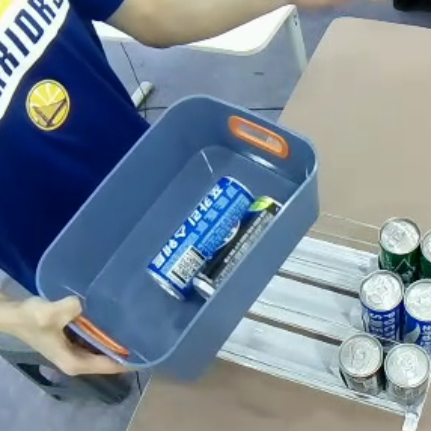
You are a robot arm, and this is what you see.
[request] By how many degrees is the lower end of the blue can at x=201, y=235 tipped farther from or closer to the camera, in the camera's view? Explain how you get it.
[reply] Ends: lower x=160, y=285; upper x=243, y=186
Axis, upper to lower (right, down, forward): [-0.64, 0.75, -0.18]
Result: 8° closer to the camera.
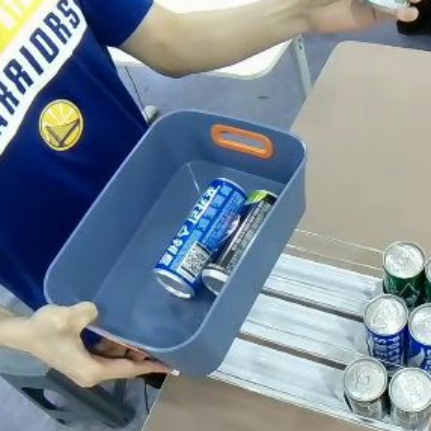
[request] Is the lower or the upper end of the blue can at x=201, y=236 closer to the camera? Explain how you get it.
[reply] Ends: upper x=235, y=183; lower x=167, y=290
Axis, lower to upper (right, down, forward): [0.49, -0.77, 0.41]
Result: The lower end.
